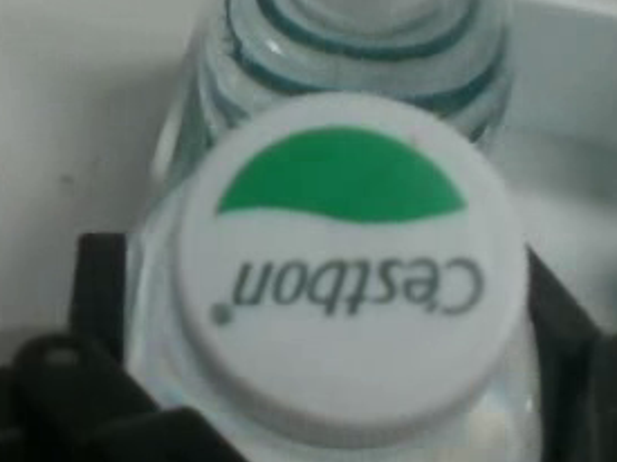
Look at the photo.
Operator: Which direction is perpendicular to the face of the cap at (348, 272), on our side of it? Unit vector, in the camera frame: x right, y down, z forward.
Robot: (0.00, -0.49, -0.87)
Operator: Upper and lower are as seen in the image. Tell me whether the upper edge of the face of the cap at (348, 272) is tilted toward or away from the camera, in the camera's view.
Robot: away
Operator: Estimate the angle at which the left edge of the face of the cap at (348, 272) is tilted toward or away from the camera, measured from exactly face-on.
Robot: 2° toward
